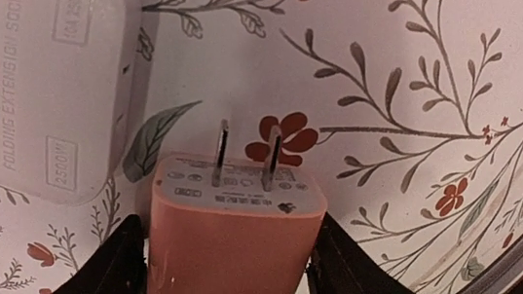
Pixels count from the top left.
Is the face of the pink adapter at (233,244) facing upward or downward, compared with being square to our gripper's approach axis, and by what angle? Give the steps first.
Normal (right, down, forward): [0.14, 0.39, -0.91]
Fingers: [-0.10, -0.64, 0.76]
Result: 17° up.
